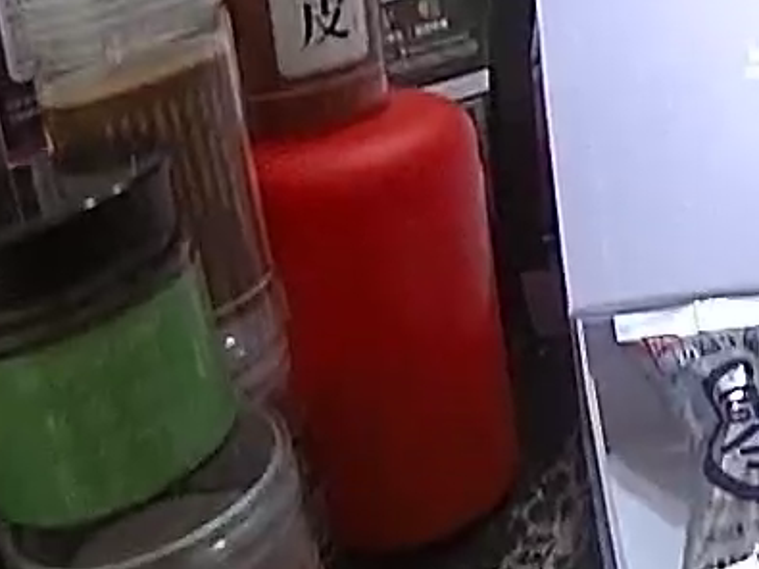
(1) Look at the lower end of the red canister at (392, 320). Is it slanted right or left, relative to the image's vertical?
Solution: Right
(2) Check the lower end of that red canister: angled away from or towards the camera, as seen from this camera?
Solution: Away from the camera
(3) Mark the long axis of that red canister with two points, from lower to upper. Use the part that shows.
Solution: (431, 544) and (362, 96)
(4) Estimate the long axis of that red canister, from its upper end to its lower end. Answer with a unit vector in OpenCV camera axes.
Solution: (0.16, 0.93, 0.33)
